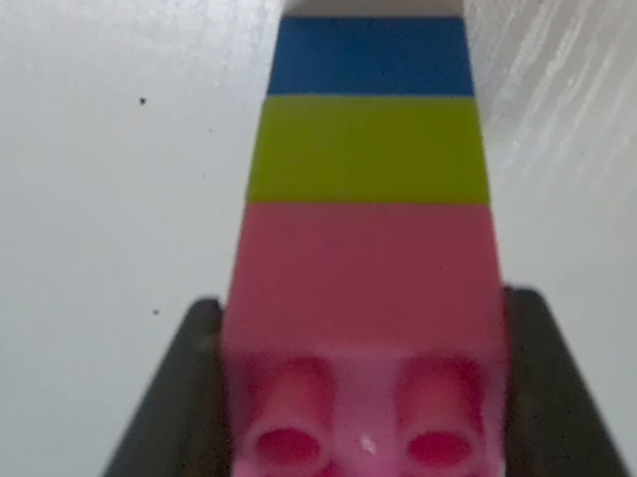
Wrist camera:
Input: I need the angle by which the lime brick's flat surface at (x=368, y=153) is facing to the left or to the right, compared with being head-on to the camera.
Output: Right by 3 degrees.
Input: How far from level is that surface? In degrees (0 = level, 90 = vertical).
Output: 90 degrees.
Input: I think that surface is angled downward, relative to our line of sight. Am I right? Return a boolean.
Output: False
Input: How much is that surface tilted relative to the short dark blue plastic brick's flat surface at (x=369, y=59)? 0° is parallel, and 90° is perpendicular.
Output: 6 degrees.
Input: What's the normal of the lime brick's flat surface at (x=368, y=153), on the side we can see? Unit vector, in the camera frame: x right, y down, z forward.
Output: (0.00, -0.67, -0.74)
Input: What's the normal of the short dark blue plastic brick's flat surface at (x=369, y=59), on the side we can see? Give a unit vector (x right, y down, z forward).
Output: (0.00, -0.74, -0.67)
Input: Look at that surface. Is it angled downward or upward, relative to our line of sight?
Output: Up.
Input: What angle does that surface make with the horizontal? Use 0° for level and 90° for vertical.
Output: 84 degrees.
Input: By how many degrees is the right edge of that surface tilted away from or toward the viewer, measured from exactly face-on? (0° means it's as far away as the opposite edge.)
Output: Away by 3 degrees.
